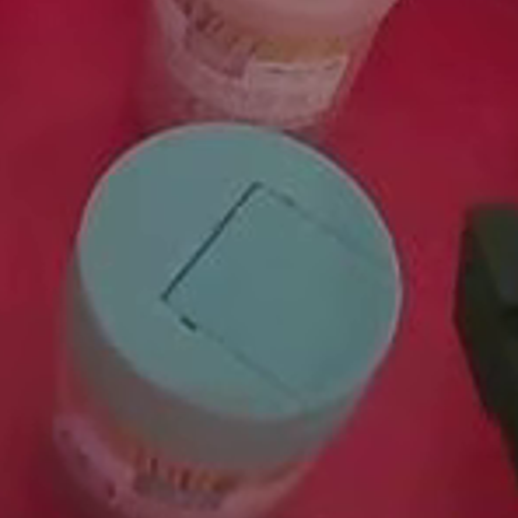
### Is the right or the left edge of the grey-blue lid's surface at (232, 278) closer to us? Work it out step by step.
Normal (right, down, forward): (0.21, -0.43, -0.88)
Result: Left.

